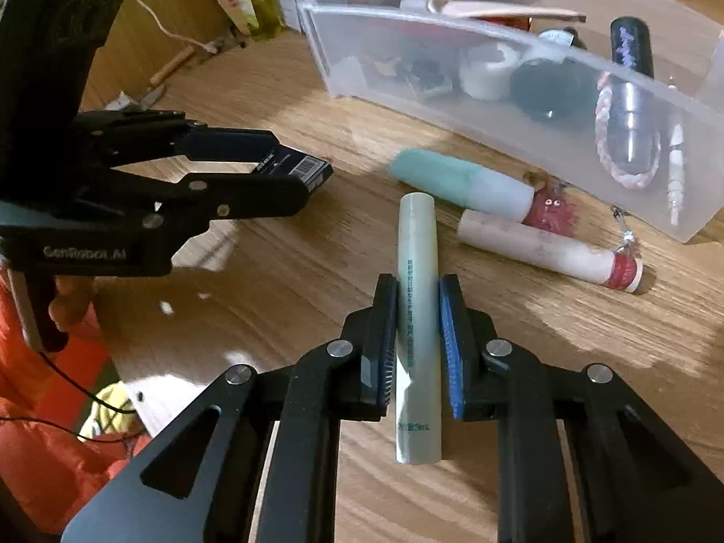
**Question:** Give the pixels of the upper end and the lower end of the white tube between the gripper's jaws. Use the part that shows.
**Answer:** (415,192) and (418,463)

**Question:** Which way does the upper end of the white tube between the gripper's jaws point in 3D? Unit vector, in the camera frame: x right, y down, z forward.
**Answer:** (0.05, -0.95, 0.31)

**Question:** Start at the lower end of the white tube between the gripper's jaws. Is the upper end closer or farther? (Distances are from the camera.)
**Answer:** farther

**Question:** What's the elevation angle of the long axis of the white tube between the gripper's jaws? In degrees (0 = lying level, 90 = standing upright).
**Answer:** 7 degrees

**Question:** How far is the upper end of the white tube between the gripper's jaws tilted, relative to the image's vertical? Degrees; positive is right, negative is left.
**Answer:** -1

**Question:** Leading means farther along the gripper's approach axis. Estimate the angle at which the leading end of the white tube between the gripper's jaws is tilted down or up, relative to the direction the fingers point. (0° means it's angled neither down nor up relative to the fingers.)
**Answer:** up by 45 degrees

